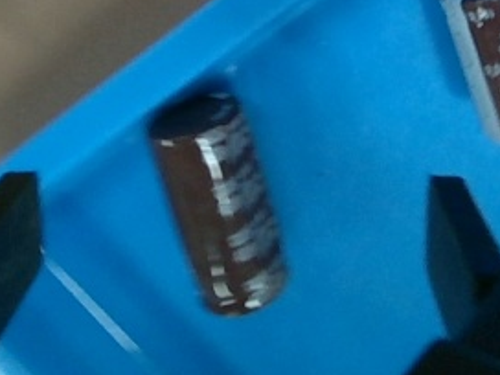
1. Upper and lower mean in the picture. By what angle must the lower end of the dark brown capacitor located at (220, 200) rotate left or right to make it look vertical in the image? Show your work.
Ends: lower (256, 309); upper (187, 99)
Result: Turn it 18° left
